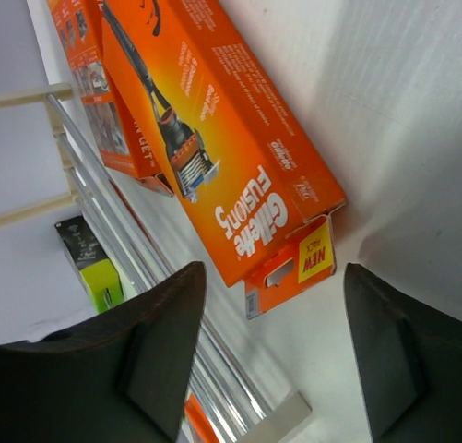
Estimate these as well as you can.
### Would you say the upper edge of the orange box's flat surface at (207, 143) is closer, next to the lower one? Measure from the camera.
yes

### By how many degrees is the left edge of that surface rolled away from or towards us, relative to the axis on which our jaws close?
away from us by 50°

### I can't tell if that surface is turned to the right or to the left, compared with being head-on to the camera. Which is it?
to the left

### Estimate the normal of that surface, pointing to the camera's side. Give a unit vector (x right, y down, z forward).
(-0.82, 0.37, -0.44)

